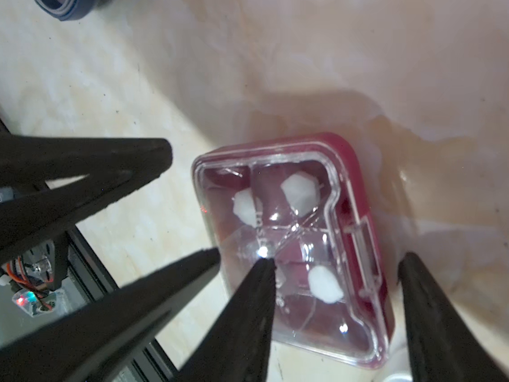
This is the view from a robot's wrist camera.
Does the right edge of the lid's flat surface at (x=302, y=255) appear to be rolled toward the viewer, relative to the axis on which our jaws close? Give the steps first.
Normal (right, down, forward): [-0.69, 0.33, -0.65]
Line between the fingertips: [0.96, 0.04, -0.27]
Result: yes

